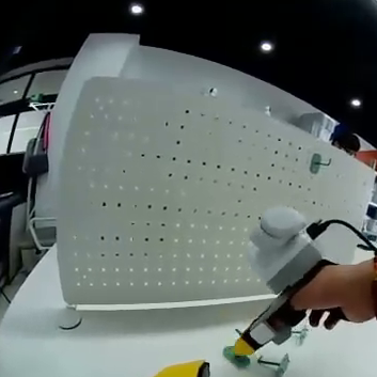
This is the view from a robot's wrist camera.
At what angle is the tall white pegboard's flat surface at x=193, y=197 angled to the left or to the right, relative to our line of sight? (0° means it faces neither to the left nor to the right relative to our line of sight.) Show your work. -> Normal (right, down, forward): x=0.20, y=0.08, z=-0.98
Result: right by 13°
